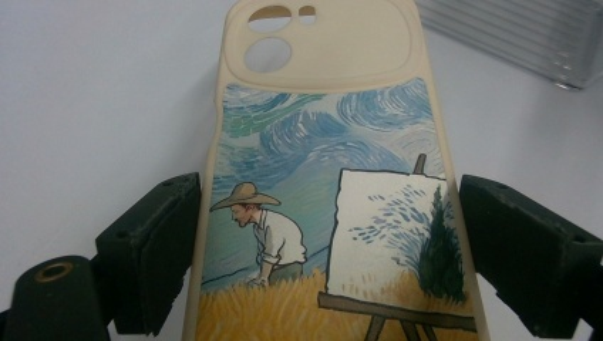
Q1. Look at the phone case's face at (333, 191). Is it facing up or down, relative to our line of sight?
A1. up

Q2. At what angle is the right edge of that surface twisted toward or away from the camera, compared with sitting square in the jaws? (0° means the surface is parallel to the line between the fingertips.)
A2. 0°

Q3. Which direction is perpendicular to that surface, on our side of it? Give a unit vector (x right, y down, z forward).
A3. [0.00, -0.41, -0.91]

